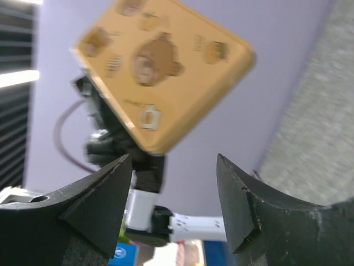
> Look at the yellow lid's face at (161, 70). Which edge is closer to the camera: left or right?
right
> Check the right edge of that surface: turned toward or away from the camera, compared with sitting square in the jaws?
toward
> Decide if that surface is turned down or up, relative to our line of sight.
up
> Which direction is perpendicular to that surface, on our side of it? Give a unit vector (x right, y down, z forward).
[-0.43, -0.29, -0.86]
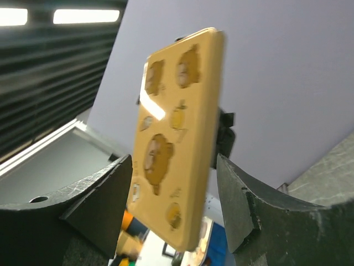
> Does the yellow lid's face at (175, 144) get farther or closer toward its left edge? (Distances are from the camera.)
farther
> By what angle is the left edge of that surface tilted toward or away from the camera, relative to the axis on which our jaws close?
51 degrees away
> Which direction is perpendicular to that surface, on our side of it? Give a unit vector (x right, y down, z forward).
[-0.79, -0.13, -0.60]
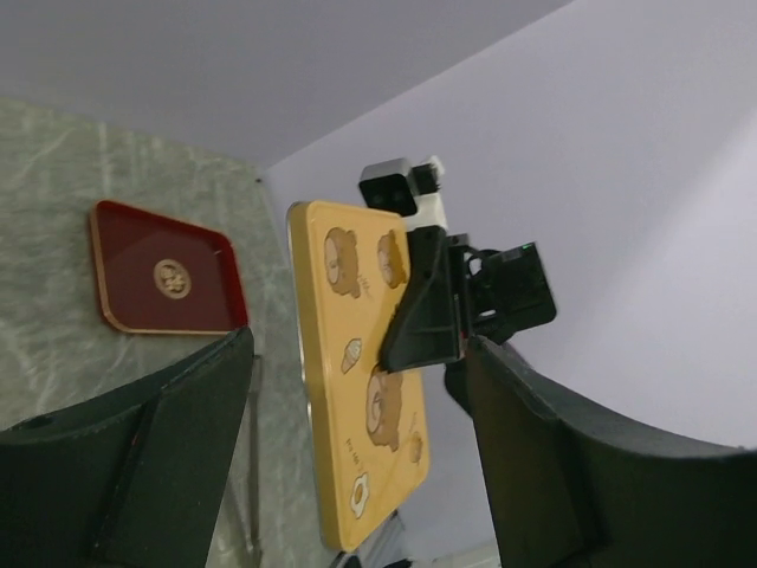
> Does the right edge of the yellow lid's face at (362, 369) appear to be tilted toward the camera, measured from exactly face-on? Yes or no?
no
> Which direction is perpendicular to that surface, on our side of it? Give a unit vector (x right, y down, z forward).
[0.86, -0.09, -0.49]
